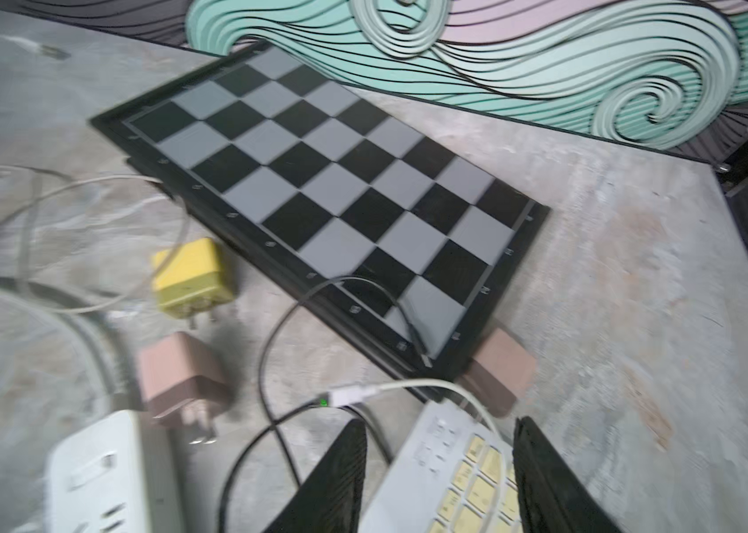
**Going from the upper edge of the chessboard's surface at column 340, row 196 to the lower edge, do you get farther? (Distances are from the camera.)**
No.

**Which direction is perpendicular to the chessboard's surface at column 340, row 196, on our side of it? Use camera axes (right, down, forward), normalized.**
[-0.04, -0.49, -0.87]

